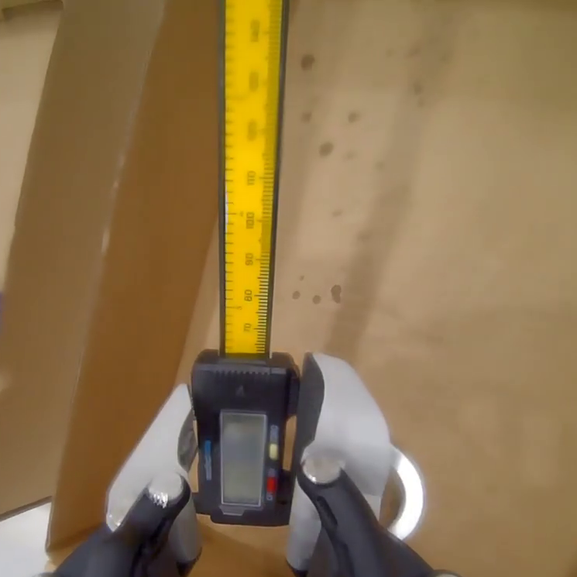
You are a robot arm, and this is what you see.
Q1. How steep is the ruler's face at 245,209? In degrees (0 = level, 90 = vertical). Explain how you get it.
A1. Normal (right, down, forward): (0.03, 0.18, -0.98)
Up: (-0.25, -0.21, -0.94)
Result: 28°.

